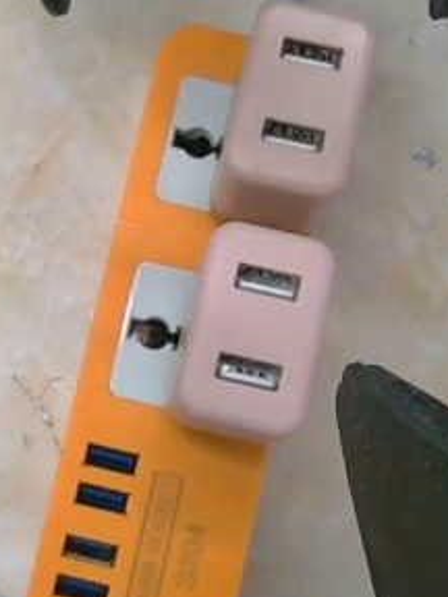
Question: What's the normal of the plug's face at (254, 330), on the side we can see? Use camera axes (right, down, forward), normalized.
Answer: [0.07, -0.17, -0.98]

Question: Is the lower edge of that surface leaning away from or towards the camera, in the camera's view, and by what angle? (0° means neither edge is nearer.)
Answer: 8 deg towards the camera

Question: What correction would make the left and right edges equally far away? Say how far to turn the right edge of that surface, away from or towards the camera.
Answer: turn it 6 deg towards the camera

